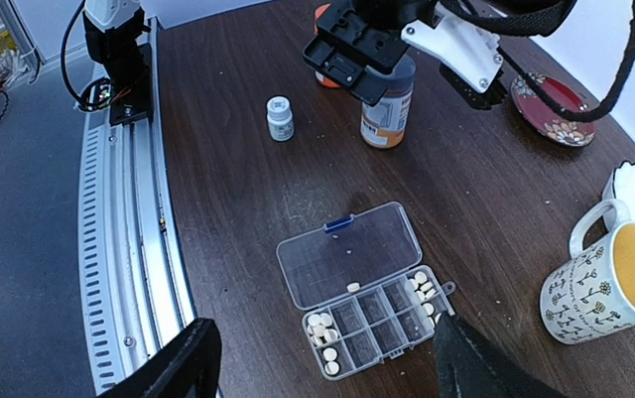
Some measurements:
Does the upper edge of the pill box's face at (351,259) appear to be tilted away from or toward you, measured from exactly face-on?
Away from me.

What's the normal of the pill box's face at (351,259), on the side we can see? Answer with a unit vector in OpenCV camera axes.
(-0.03, -0.53, -0.85)

